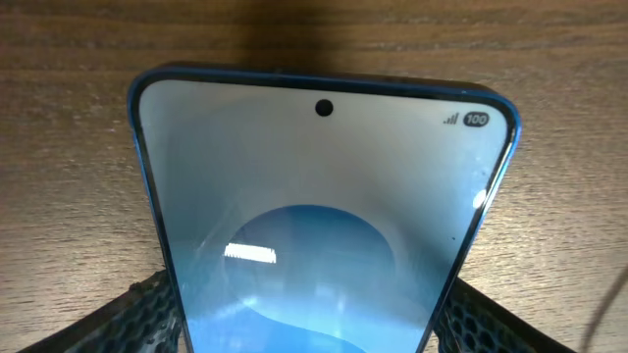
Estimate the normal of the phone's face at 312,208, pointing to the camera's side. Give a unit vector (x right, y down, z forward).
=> [-0.02, 0.42, -0.91]
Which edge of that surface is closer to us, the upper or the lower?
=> The upper edge
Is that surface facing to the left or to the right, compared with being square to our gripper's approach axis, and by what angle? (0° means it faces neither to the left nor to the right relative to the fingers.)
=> 1° to the left
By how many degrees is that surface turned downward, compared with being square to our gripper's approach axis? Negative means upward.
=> -1
